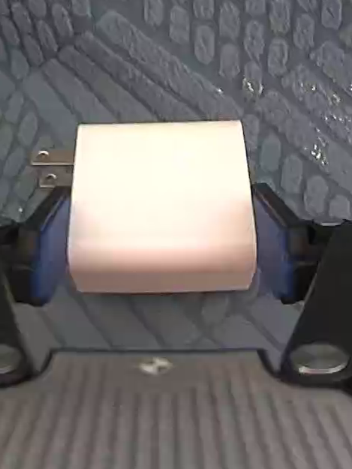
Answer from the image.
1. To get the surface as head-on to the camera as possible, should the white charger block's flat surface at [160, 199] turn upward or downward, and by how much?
turn it 23 deg down
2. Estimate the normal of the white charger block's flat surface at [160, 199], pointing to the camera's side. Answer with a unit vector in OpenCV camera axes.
[0.01, -0.34, -0.94]
